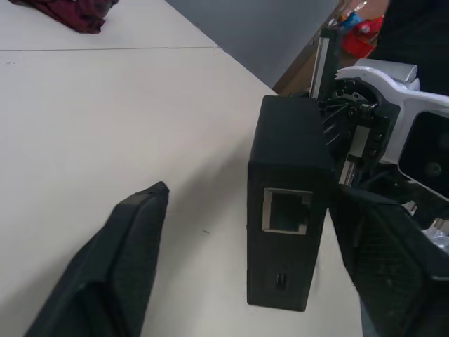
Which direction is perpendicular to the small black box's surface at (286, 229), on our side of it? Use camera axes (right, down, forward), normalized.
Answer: [-0.15, 0.45, -0.88]
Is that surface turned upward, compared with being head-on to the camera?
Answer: no
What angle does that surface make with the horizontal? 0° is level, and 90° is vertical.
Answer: 85°
